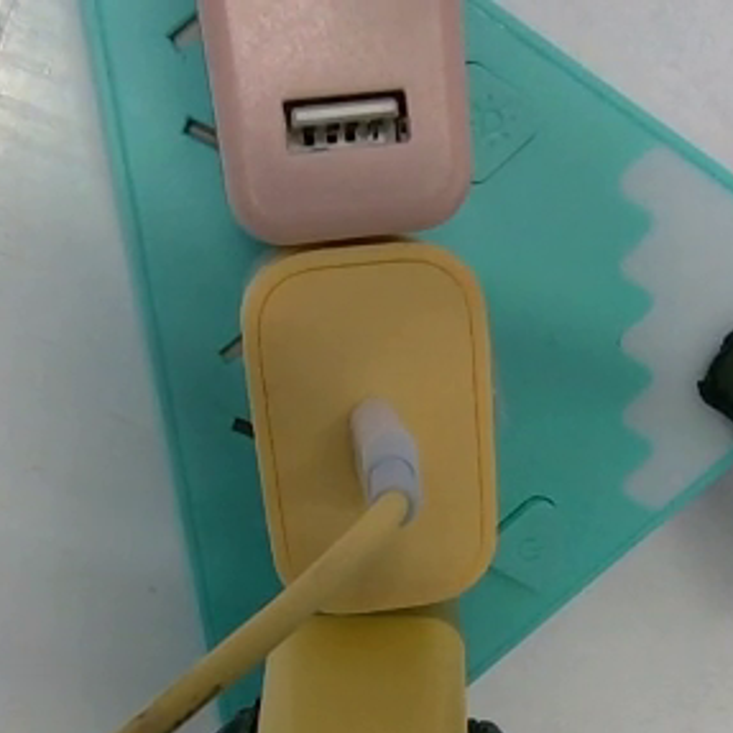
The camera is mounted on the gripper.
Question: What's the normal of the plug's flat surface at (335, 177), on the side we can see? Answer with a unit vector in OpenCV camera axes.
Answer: x=0.12, y=0.24, z=-0.96

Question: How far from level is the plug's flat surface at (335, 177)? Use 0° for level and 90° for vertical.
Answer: 14 degrees.

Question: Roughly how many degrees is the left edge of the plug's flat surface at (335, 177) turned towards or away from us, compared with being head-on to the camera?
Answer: Towards us by 5 degrees.

